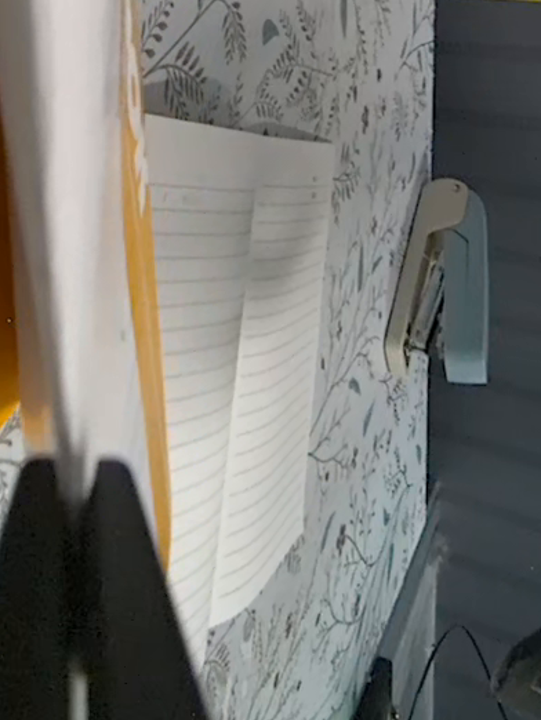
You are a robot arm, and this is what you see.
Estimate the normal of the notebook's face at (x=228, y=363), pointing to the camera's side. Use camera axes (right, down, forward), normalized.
[0.92, 0.22, -0.34]

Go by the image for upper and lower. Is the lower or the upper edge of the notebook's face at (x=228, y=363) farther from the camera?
Lower

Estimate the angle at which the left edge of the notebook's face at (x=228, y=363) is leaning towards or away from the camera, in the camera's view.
68 degrees towards

